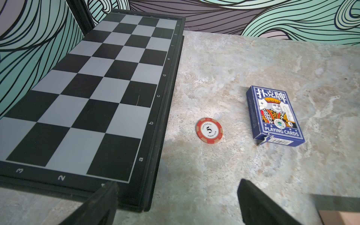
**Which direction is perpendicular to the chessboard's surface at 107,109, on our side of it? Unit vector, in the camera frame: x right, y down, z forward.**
[0.06, -0.57, -0.82]

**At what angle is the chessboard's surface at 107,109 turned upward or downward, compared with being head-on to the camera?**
Upward by 38 degrees

